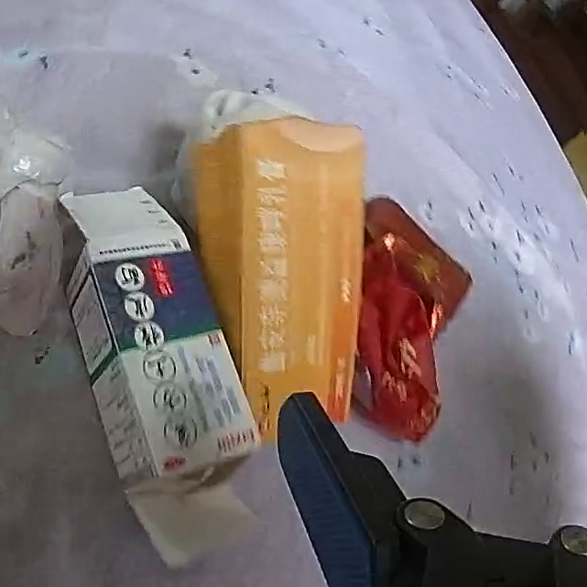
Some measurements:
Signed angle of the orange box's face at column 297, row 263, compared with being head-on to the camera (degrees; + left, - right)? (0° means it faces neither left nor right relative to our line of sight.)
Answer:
-31
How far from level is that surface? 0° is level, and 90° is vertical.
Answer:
32°
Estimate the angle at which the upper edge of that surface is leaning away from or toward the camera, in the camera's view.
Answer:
toward the camera by 5°
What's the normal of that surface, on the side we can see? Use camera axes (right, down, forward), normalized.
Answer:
x=0.51, y=0.12, z=-0.85
